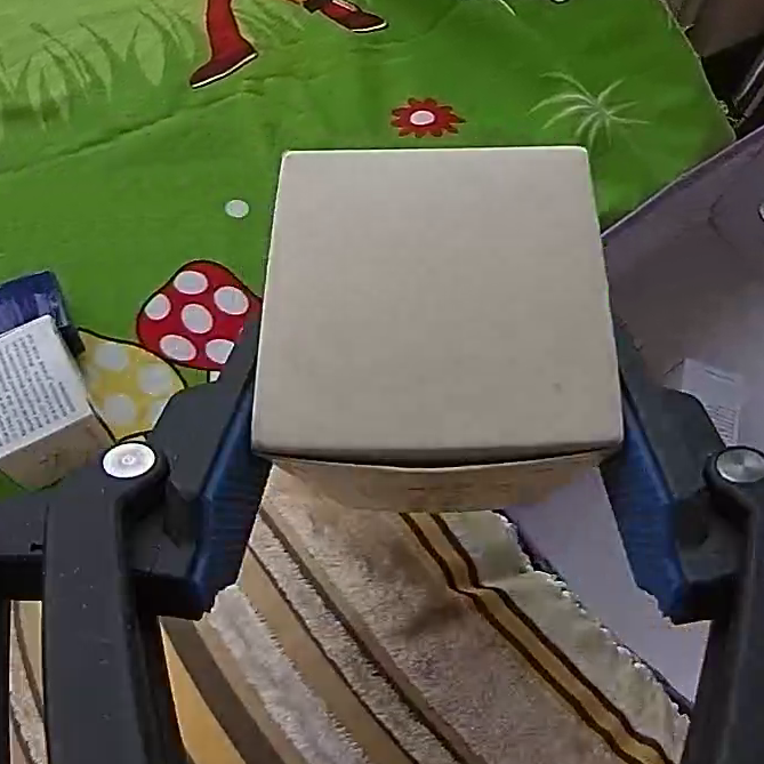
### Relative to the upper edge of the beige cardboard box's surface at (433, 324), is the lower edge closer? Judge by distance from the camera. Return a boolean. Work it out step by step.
Normal (right, down, forward): [-0.06, -0.28, -0.96]
Result: True

